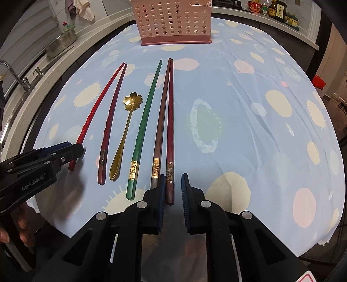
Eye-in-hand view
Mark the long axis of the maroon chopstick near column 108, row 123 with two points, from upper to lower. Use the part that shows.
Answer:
column 126, row 64 and column 100, row 184
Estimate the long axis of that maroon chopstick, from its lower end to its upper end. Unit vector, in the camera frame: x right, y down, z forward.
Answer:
(-0.08, -0.88, 0.47)
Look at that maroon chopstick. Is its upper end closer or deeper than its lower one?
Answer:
deeper
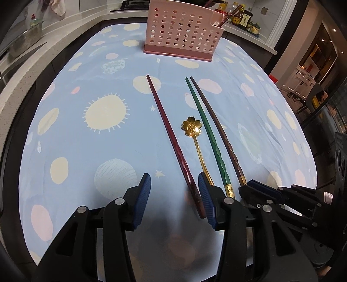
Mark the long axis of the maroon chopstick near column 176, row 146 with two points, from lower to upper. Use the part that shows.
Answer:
column 205, row 217 and column 147, row 74
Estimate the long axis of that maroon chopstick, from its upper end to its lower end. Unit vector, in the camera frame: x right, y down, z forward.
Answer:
(0.34, 0.85, -0.39)
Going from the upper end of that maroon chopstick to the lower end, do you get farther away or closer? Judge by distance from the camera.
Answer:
closer
